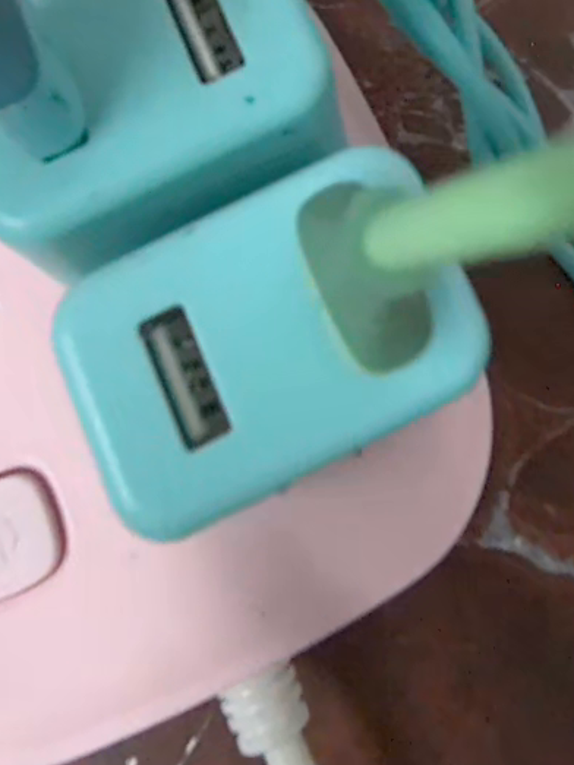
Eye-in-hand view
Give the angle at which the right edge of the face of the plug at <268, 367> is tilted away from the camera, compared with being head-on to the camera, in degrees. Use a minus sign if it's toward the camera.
-4

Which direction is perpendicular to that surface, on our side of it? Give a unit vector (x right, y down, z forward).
x=-0.05, y=0.02, z=-1.00

